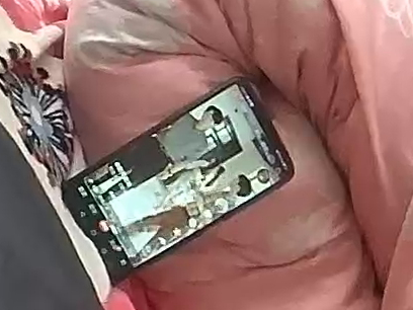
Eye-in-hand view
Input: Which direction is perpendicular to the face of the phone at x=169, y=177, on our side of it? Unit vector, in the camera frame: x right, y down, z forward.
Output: (0.18, 0.06, -0.98)
